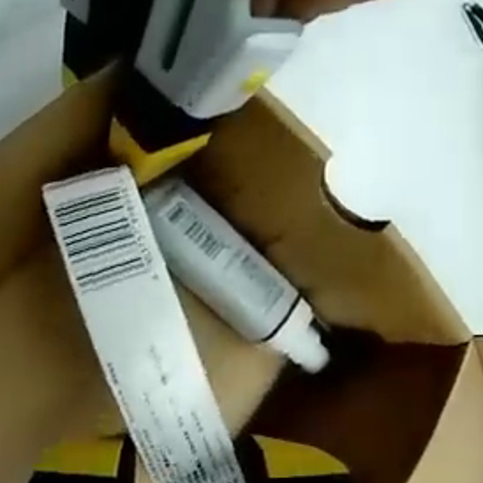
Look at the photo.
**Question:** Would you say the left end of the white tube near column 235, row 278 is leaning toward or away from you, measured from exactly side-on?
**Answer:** Toward

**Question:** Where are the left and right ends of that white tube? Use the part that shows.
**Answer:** column 145, row 193 and column 323, row 365

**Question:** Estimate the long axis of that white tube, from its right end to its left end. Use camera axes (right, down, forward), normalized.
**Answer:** (-0.70, -0.69, -0.17)

